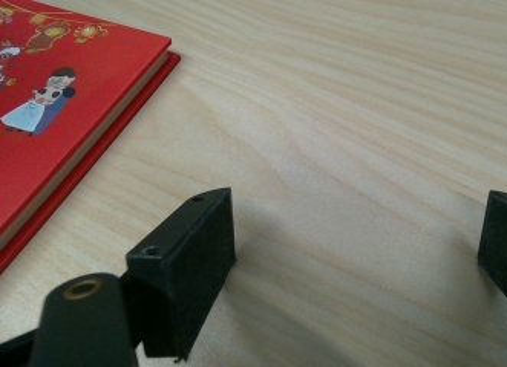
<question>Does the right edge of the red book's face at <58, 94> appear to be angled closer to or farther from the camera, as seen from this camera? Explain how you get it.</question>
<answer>Normal (right, down, forward): x=-0.17, y=-0.47, z=-0.86
Result: Closer to the camera</answer>
